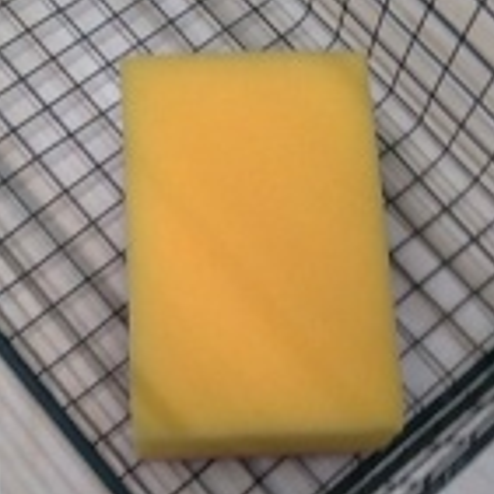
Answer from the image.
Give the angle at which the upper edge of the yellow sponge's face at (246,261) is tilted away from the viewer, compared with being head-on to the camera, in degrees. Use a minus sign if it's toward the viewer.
22
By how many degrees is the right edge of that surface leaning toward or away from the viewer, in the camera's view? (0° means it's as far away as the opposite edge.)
6° away from the viewer
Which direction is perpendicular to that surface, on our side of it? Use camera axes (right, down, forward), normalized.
[0.09, -0.39, -0.92]
